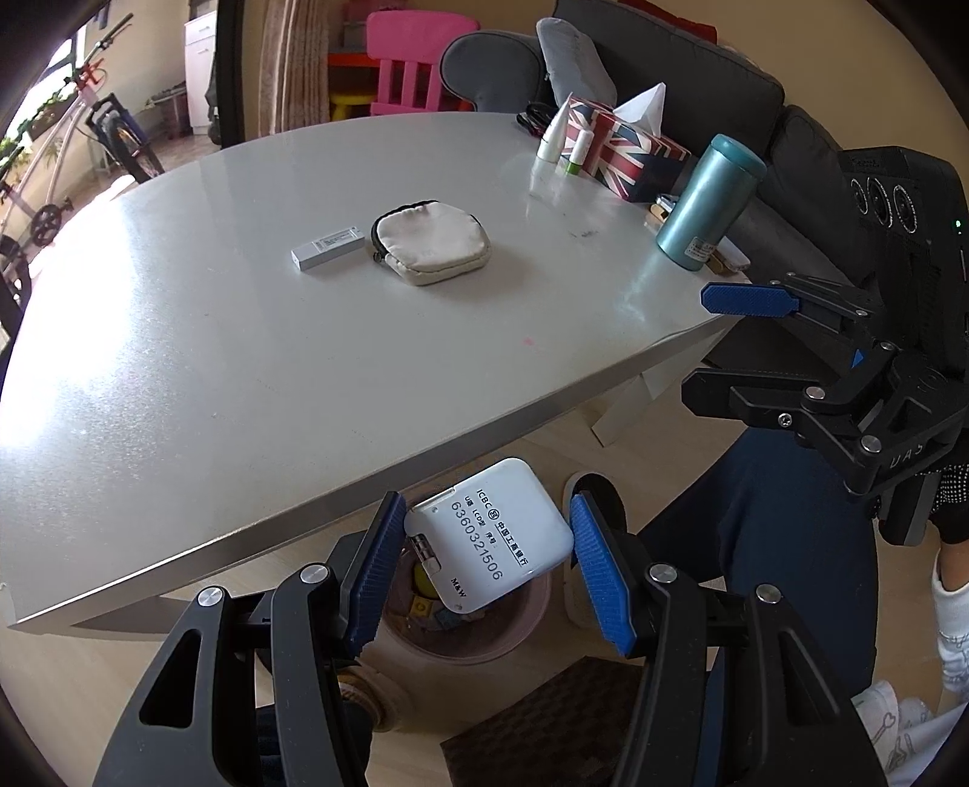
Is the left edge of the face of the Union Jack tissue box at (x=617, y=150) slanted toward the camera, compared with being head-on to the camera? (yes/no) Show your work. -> Normal (right, down, forward): x=-0.81, y=0.39, z=-0.43
Result: no
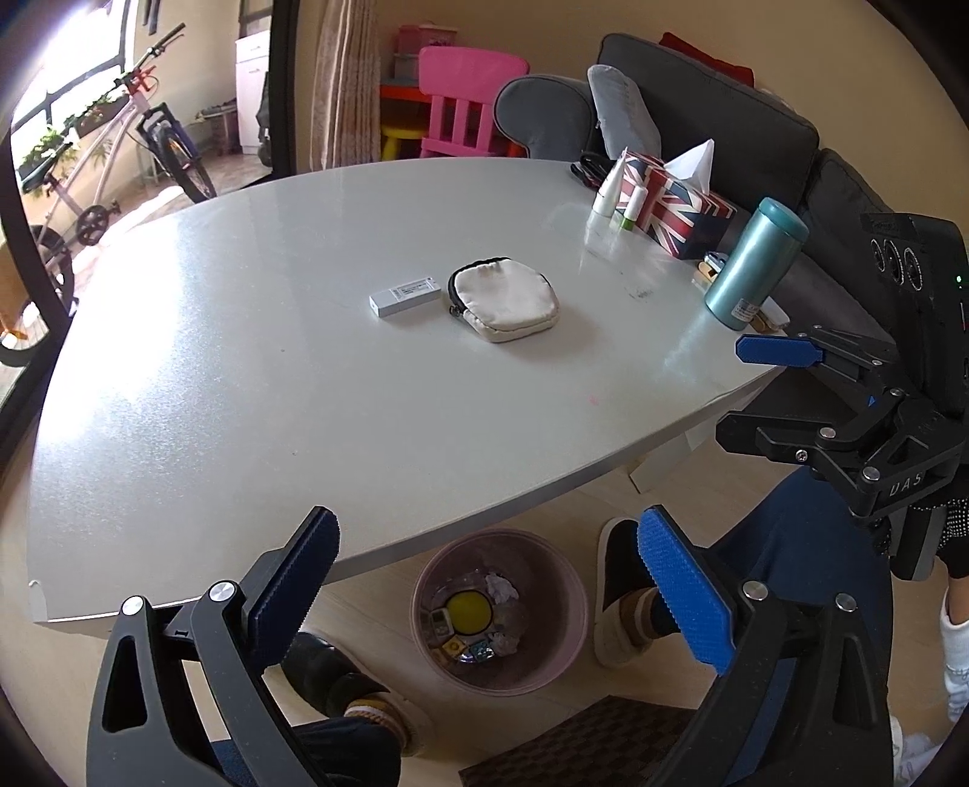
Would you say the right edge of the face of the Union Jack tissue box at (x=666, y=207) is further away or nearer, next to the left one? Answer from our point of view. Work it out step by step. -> Normal (right, down, forward): x=-0.87, y=0.31, z=-0.39
Result: nearer
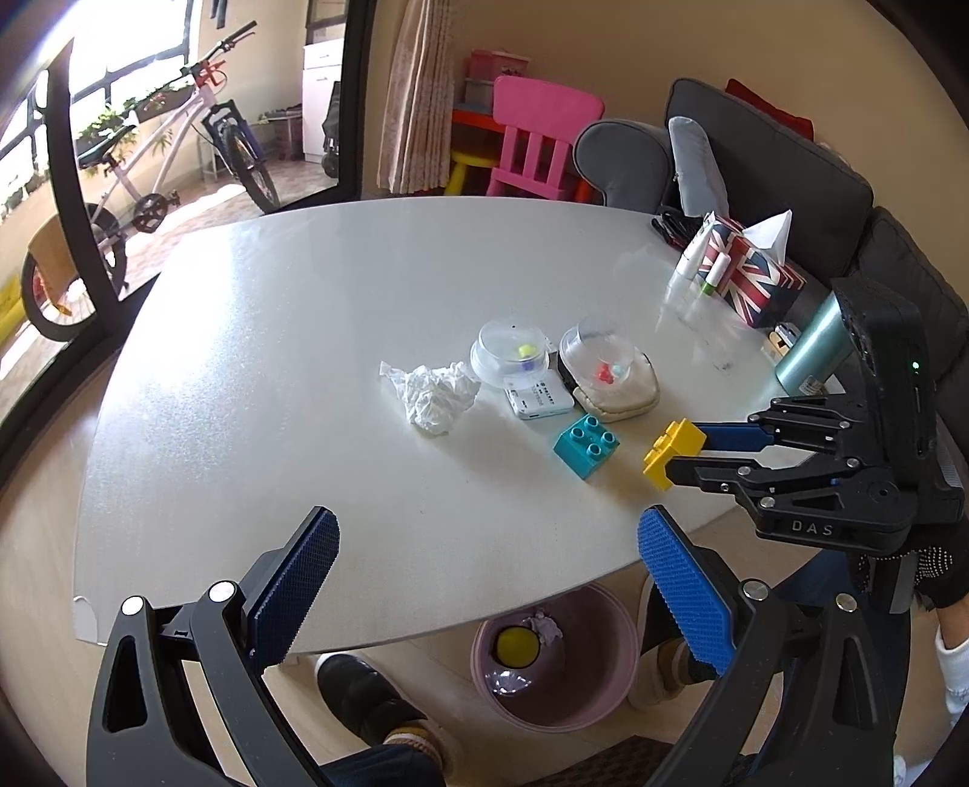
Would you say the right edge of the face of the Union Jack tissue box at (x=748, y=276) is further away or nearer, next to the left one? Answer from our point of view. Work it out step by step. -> Normal (right, down, forward): x=-0.93, y=0.20, z=-0.32
Result: nearer
